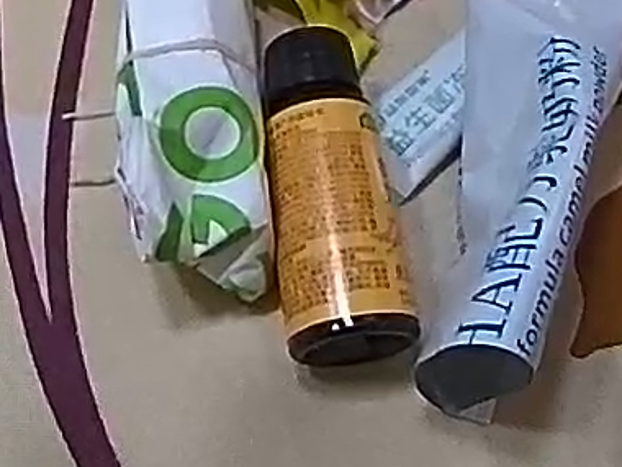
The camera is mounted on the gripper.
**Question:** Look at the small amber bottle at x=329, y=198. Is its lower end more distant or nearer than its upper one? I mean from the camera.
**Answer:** Nearer

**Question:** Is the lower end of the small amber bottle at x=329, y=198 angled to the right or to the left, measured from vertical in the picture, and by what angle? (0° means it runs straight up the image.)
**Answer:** Right by 9°

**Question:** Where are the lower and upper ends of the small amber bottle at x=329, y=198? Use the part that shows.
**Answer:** x=355, y=367 and x=301, y=27

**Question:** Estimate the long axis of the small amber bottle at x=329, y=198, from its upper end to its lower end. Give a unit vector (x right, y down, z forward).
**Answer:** [0.13, 0.91, -0.39]

